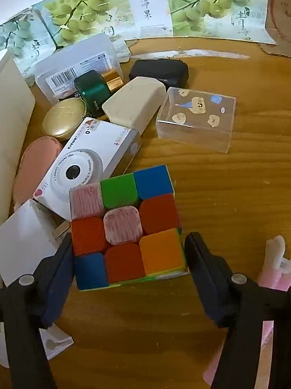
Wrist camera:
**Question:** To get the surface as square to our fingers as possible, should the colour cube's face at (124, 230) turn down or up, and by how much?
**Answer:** Turn it 42 degrees down.

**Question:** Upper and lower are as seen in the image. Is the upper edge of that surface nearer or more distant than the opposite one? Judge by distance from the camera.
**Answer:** More distant.

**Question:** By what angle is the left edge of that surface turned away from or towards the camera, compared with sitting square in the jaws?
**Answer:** 9 degrees away from the camera.

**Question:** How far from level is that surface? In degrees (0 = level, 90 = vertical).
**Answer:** 4 degrees.

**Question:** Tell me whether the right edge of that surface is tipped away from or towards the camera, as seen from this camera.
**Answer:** Towards the camera.

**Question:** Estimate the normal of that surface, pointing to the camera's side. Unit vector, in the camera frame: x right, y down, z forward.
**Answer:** [-0.11, -0.39, -0.91]

